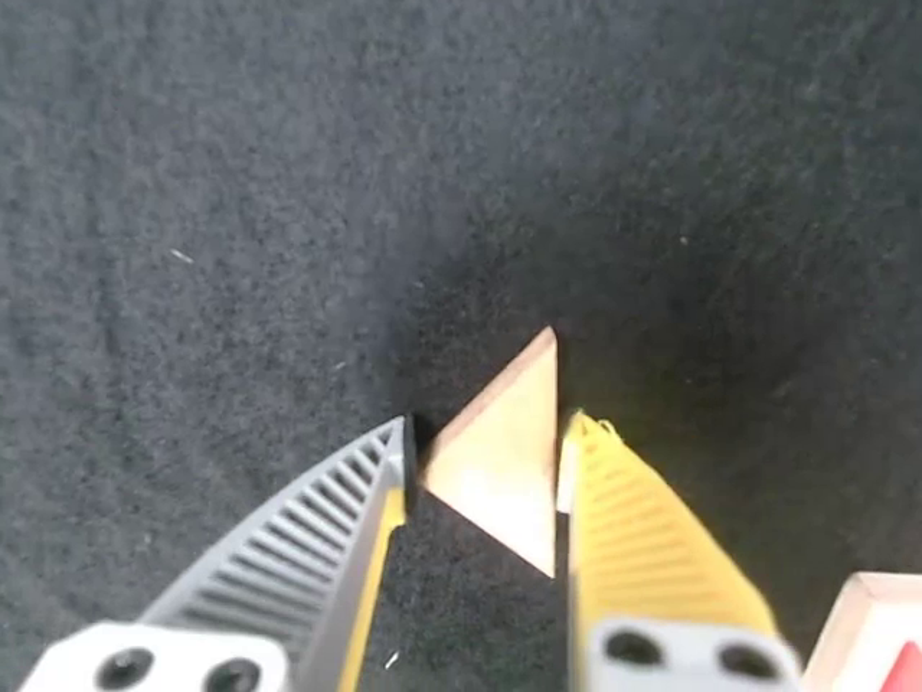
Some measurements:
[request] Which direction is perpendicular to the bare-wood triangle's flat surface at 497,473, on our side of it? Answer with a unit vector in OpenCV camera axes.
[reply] [-0.06, 0.33, -0.94]
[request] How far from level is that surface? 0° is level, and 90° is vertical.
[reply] 5 degrees
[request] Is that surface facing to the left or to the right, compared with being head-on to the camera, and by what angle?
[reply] to the left by 1 degree
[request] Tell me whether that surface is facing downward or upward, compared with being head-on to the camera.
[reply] downward
